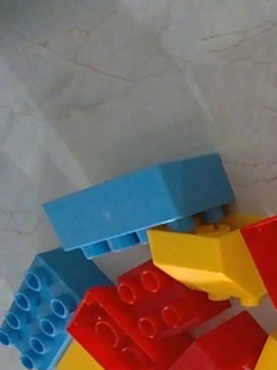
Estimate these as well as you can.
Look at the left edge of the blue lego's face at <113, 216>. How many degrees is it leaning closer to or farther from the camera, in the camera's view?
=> 49° farther.
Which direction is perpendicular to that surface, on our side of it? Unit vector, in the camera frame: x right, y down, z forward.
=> [-0.72, 0.19, -0.67]
